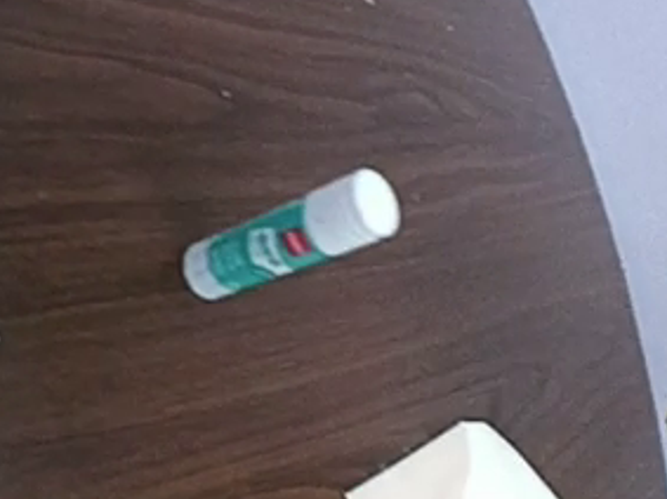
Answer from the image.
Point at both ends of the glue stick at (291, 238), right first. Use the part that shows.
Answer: (396, 197) and (185, 278)
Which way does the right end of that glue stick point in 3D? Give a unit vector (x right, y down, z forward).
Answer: [0.77, -0.27, -0.57]
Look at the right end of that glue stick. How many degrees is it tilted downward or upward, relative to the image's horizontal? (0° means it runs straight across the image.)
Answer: 21 degrees up
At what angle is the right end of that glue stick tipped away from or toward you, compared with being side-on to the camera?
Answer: 39 degrees toward
